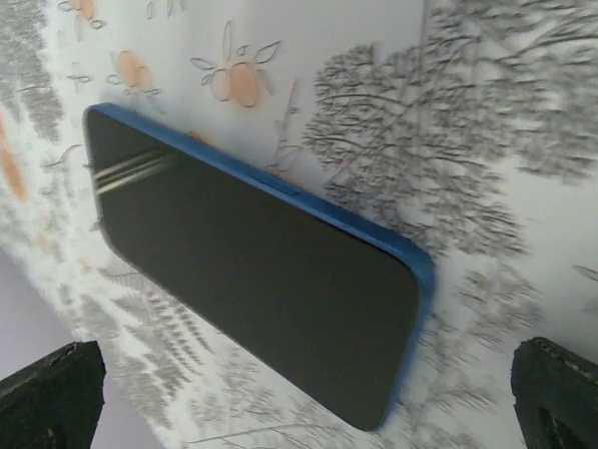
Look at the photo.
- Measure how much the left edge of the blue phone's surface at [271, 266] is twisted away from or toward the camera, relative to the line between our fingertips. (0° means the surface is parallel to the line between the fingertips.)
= 37° away
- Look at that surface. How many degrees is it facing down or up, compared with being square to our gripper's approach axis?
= 3° down
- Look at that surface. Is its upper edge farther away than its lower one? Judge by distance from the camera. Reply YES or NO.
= NO
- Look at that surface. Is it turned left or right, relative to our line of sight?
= Left
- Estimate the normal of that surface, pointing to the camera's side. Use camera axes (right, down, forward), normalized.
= x=-0.61, y=0.40, z=-0.68
